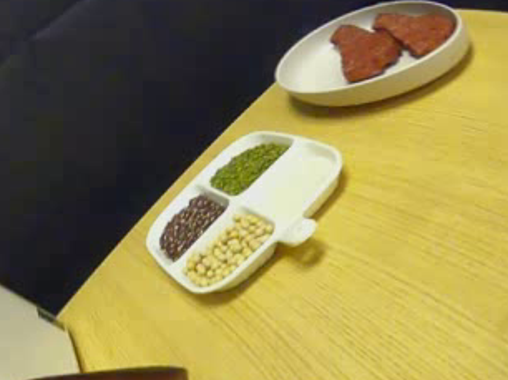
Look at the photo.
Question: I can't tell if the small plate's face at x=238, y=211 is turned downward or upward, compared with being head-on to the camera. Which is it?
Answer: up

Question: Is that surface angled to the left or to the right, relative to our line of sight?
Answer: left

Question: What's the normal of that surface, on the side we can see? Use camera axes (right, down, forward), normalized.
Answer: (-0.62, -0.62, -0.47)

